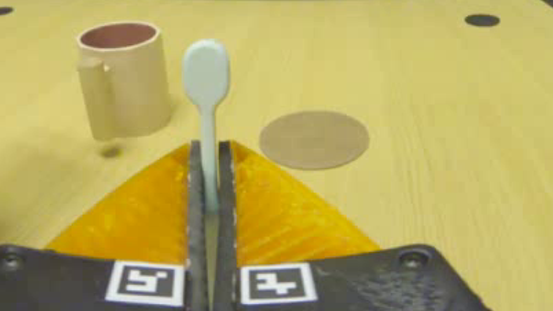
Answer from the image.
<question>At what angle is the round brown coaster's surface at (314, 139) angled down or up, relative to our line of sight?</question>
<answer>53° up</answer>
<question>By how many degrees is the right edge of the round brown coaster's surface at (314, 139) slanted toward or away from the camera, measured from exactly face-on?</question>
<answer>0°</answer>
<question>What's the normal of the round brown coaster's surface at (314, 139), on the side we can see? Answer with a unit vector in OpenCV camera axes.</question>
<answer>x=-0.03, y=-0.77, z=-0.63</answer>
